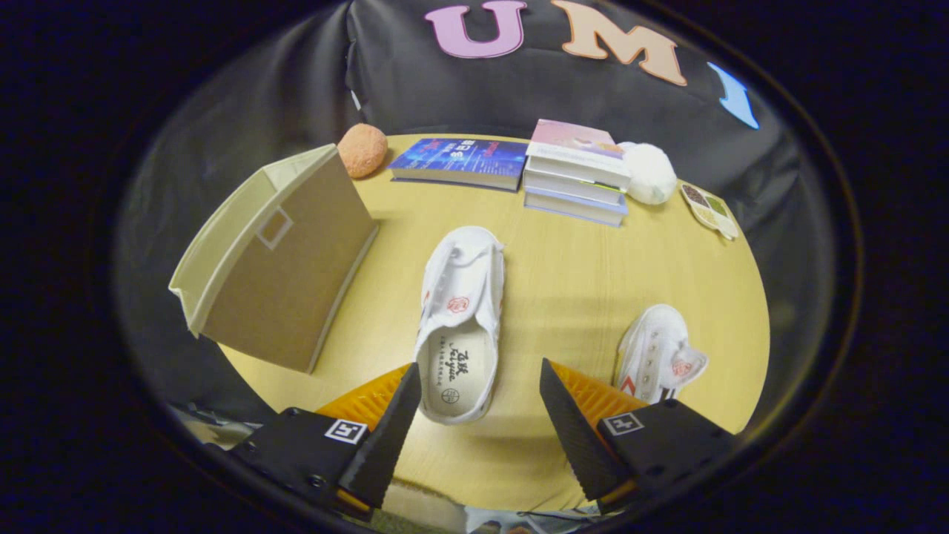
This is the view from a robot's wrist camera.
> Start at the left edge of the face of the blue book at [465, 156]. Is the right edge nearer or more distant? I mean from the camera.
Nearer.
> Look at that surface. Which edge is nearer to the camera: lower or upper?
Lower.
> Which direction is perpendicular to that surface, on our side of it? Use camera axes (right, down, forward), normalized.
(-0.08, -0.56, -0.82)
